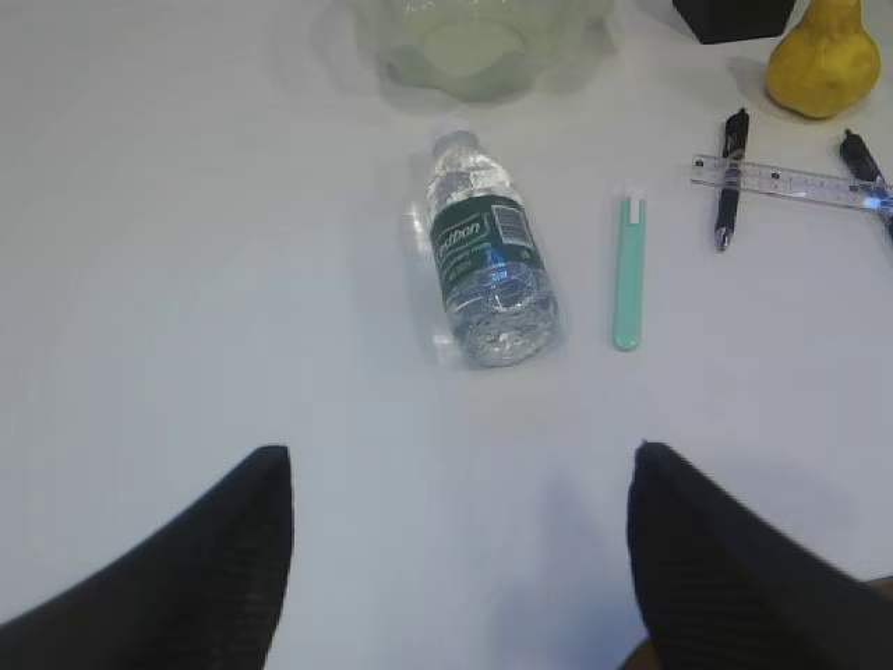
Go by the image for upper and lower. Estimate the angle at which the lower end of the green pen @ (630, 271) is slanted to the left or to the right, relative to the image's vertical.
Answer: 3 degrees to the left
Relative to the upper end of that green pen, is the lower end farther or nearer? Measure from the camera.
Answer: Nearer
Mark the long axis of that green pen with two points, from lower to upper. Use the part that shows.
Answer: (626, 351) and (634, 190)
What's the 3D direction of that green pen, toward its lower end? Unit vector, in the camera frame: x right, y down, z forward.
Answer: x=-0.19, y=0.81, z=-0.55
